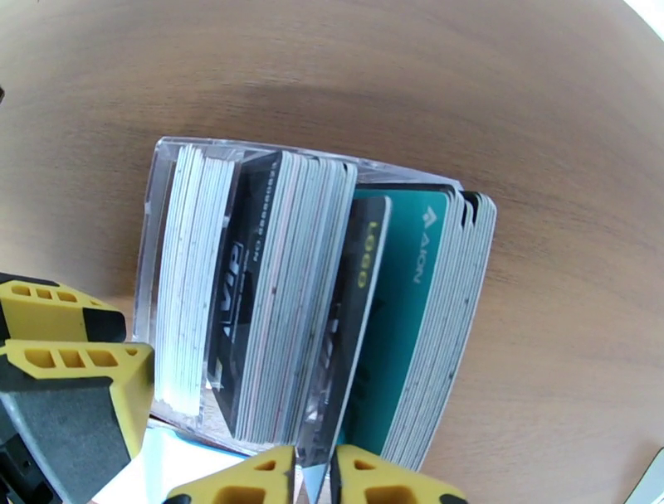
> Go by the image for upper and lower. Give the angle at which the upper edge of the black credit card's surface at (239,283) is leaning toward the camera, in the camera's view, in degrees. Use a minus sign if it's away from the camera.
-7
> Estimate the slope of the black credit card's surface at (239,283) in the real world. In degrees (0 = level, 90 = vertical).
51 deg
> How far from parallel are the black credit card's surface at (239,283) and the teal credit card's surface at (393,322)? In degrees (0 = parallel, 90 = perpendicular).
9 deg
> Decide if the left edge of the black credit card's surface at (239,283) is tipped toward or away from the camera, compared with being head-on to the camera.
away
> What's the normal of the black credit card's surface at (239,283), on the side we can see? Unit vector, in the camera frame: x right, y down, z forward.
(-0.74, -0.11, -0.66)
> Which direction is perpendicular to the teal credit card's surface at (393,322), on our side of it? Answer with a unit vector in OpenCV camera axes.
(-0.84, -0.14, -0.53)
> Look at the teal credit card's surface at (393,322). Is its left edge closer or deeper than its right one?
deeper
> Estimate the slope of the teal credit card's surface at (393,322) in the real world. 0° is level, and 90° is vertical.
61 deg
